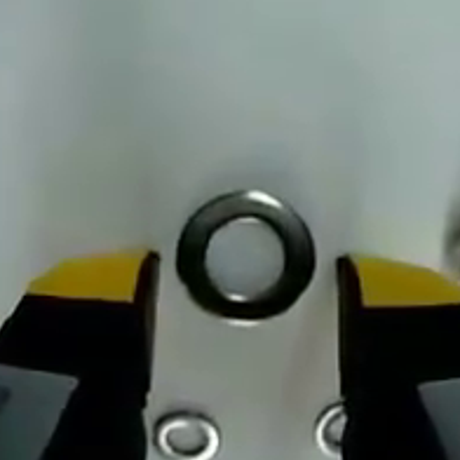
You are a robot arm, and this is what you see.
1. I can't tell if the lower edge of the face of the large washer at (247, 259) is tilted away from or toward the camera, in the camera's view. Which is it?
away from the camera
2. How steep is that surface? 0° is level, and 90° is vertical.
0°
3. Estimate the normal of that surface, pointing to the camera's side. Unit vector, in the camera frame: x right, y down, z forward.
[-0.02, 0.09, -1.00]
